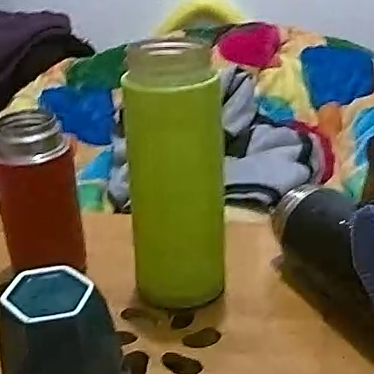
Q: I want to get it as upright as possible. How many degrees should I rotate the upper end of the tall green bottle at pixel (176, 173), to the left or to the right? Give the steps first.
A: Ends: upper (168, 38); lower (182, 308)
Axis, lower to upper (right, down, forward): [-0.05, -0.89, -0.45]
Up: [-0.04, -0.88, -0.47]
Result: 0°.
